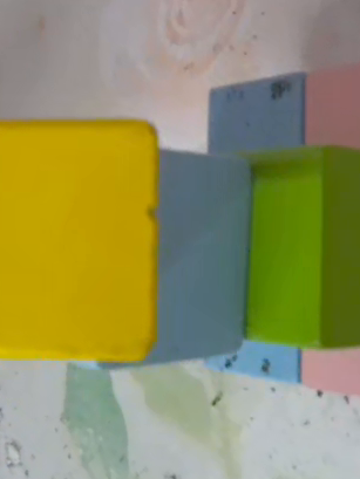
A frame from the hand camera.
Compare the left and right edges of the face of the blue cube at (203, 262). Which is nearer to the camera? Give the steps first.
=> Normal (right, down, forward): x=0.66, y=0.07, z=-0.75
Result: The left edge.
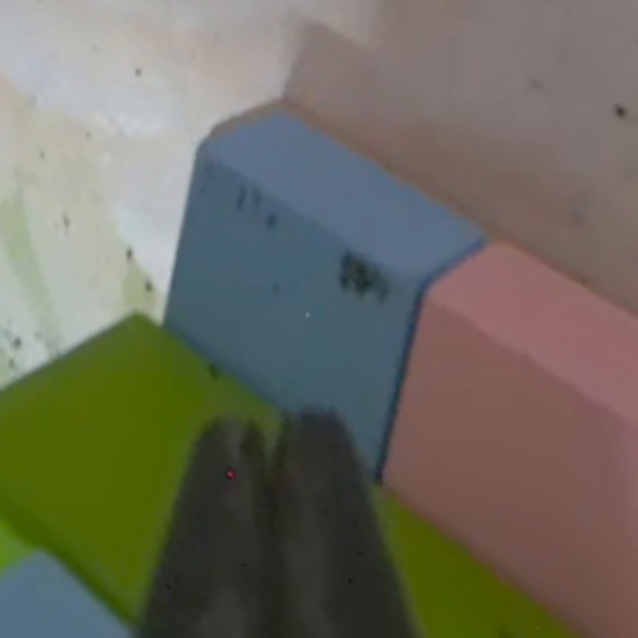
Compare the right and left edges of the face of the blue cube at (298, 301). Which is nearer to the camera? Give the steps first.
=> Normal (right, down, forward): x=-0.55, y=0.33, z=-0.77
Result: The right edge.
